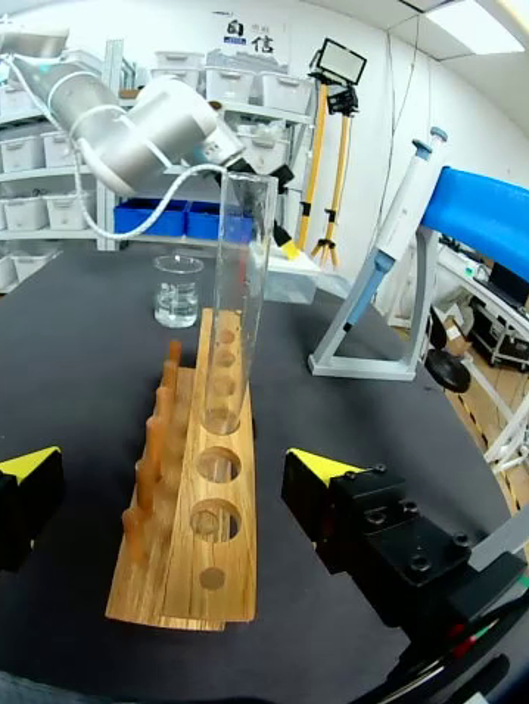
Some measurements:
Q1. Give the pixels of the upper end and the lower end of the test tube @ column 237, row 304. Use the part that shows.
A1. column 250, row 174 and column 218, row 434

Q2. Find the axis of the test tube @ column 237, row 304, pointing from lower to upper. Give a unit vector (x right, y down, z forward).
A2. x=0.17, y=-0.86, z=-0.48

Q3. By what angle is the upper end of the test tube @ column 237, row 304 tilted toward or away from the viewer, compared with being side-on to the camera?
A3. 25° toward the viewer.

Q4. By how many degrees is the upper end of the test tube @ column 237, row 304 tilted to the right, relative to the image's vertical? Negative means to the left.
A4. 7

